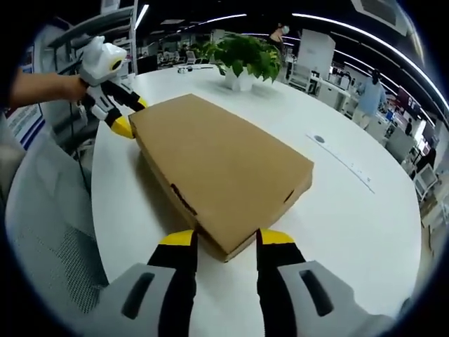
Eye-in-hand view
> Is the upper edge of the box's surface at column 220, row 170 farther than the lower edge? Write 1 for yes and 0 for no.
1
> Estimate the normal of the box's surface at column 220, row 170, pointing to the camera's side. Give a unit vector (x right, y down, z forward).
x=0.03, y=-0.68, z=-0.73
